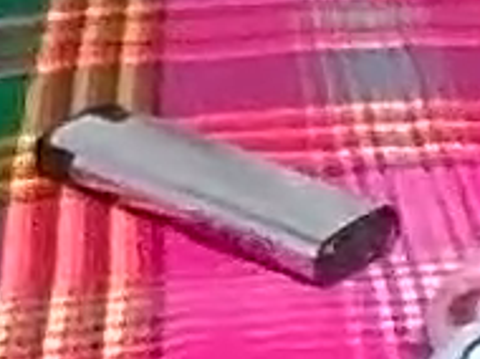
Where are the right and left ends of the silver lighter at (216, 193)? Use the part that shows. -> (388, 260) and (44, 130)
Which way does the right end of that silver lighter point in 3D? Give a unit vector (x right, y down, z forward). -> [0.74, 0.29, -0.61]
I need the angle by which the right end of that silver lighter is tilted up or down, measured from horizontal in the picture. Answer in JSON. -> {"direction": "down", "degrees": 21}
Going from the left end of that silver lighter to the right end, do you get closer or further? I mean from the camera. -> Closer
